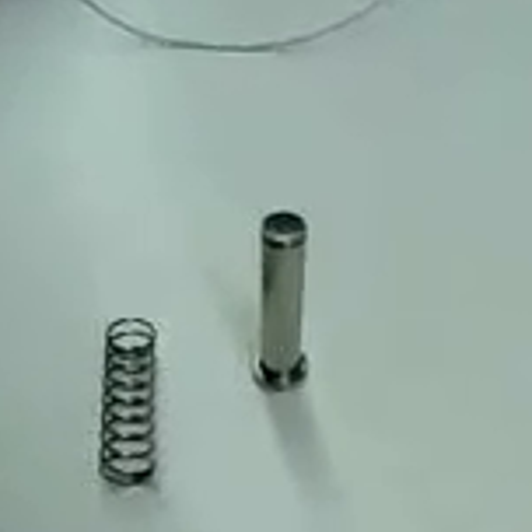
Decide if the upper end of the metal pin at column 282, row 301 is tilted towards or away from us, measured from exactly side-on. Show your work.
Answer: Ends: upper column 286, row 212; lower column 278, row 390
Axis, lower to upper (right, down, forward): x=0.01, y=-0.73, z=-0.69
Result: towards us
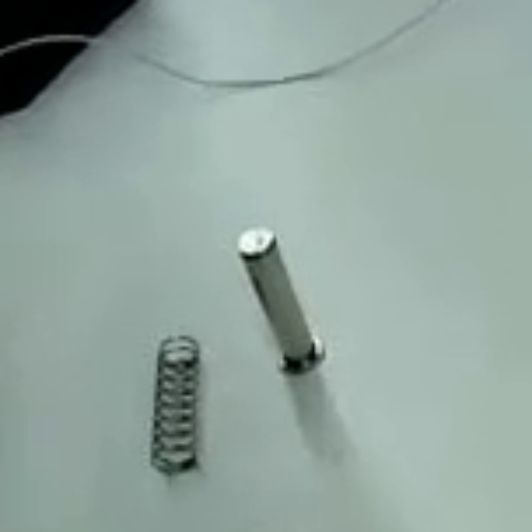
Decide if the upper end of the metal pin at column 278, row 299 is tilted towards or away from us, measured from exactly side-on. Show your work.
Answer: Ends: upper column 249, row 230; lower column 308, row 368
Axis, lower to upper (right, down, forward): x=-0.30, y=-0.70, z=-0.65
Result: towards us
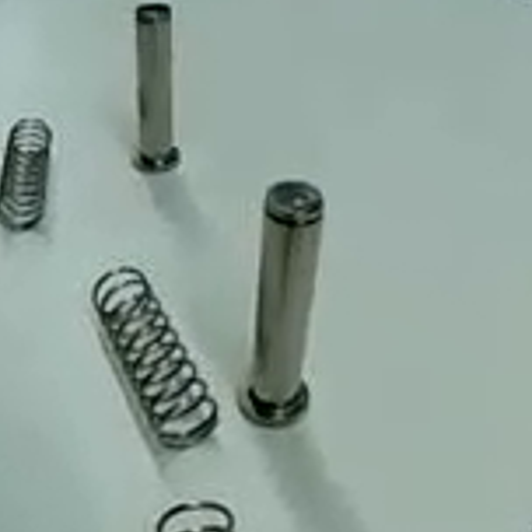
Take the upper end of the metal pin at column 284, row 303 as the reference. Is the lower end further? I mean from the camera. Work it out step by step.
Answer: Ends: lower column 273, row 426; upper column 294, row 180
Axis, upper to lower (right, down, forward): x=-0.04, y=0.78, z=0.62
Result: yes
